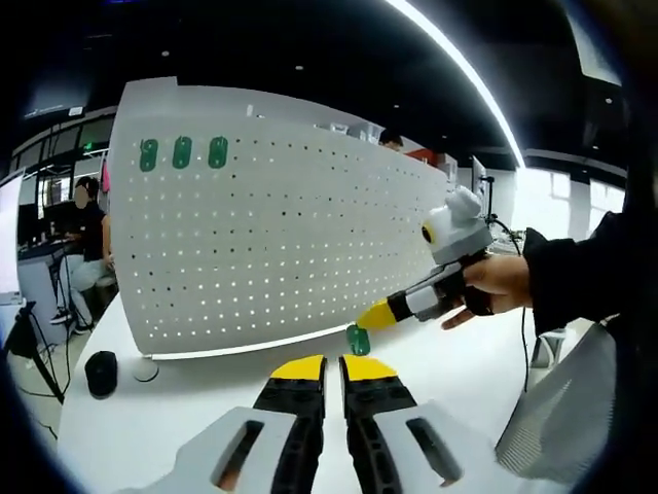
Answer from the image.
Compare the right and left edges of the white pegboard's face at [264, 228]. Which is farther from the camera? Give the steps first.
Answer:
Normal (right, down, forward): [0.50, 0.21, -0.84]
Result: Right
